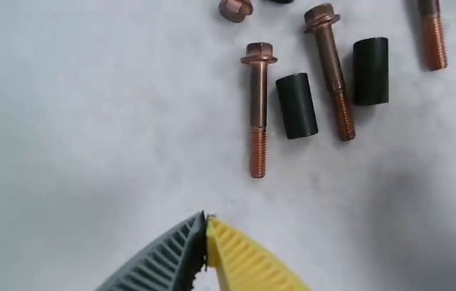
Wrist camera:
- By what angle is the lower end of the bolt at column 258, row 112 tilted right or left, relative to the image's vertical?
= left by 1 degree
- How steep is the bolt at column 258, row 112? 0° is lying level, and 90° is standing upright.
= 6 degrees
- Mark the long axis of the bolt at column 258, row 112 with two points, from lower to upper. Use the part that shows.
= column 257, row 178 and column 259, row 42
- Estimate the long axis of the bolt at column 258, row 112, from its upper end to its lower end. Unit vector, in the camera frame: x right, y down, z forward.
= [0.00, 0.99, 0.12]
